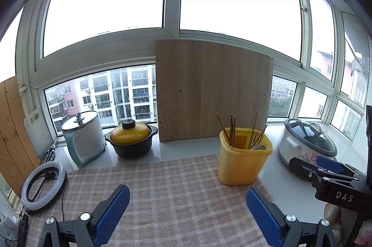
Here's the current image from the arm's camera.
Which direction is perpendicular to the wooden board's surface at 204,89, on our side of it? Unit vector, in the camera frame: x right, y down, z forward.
x=0.23, y=0.32, z=-0.92
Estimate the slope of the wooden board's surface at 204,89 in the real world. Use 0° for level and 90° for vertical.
83°
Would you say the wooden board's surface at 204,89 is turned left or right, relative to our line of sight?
Right
